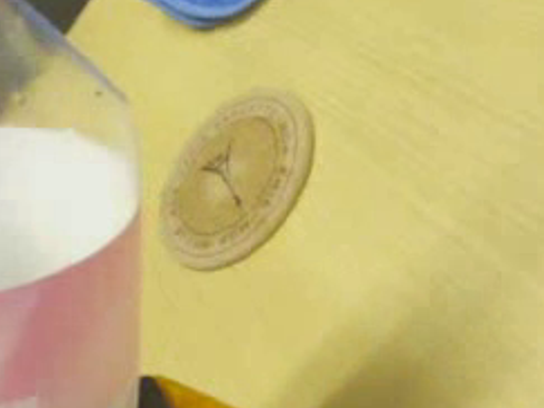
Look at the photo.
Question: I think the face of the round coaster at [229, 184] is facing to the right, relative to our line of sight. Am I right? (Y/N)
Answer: N

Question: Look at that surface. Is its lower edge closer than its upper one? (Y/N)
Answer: Y

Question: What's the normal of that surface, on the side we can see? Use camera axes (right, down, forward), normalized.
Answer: x=-0.66, y=-0.38, z=-0.65

